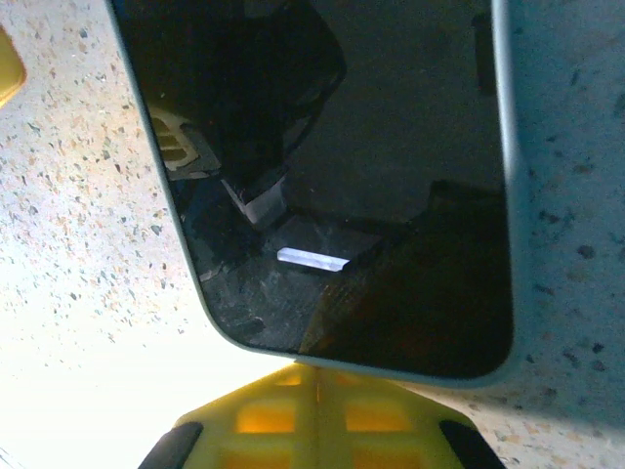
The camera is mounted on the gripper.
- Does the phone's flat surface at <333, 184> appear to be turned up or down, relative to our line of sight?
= Down
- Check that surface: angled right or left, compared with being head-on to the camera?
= Left
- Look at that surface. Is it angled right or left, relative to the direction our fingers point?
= Left
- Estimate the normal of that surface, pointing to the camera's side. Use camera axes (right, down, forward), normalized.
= [-0.45, 0.29, -0.85]
